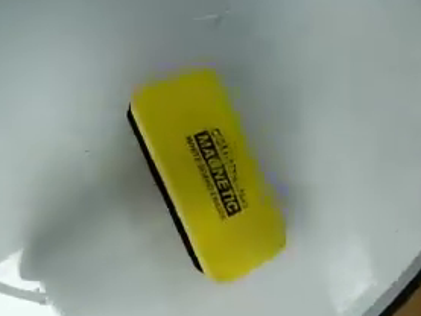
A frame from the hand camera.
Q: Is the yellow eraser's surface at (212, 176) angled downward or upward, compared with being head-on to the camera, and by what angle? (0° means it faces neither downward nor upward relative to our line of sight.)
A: 4 degrees up
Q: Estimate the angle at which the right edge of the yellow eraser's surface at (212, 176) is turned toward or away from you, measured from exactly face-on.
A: 21 degrees away
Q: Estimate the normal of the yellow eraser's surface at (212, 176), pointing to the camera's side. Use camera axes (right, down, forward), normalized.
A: (0.35, -0.12, -0.93)
